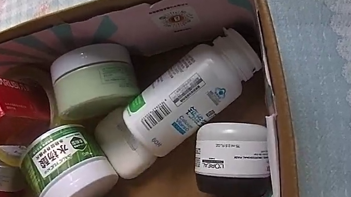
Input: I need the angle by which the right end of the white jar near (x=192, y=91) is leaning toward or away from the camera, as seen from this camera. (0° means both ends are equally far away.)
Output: 1 degree toward the camera
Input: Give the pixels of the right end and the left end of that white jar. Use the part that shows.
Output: (x=249, y=44) and (x=136, y=138)
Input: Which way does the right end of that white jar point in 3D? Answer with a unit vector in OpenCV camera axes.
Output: [0.76, -0.65, -0.07]
